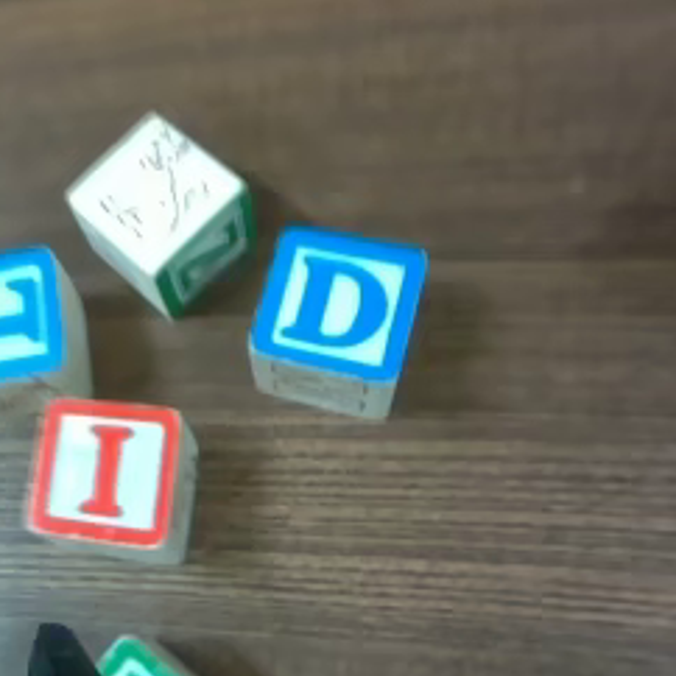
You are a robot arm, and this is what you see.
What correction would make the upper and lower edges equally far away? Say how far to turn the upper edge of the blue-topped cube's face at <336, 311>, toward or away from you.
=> Turn it 21 degrees toward me.
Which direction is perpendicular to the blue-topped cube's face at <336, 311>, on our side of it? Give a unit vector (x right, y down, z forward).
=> (0.01, -0.33, -0.94)
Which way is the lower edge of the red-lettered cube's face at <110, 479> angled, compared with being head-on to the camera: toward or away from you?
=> Toward.
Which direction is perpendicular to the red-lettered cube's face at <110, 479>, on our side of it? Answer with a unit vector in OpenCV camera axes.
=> (0.02, -0.35, -0.94)
